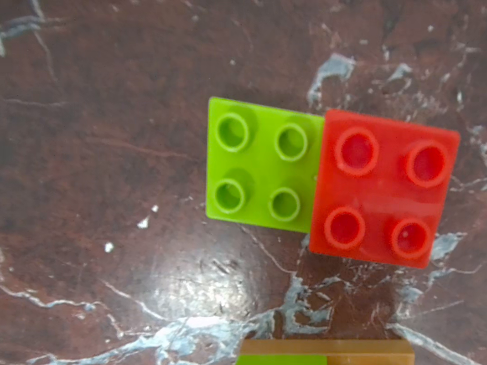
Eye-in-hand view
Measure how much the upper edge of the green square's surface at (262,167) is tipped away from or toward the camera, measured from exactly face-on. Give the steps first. Normal (right, down, forward): x=-0.27, y=0.09, z=-0.96
Result: 3° toward
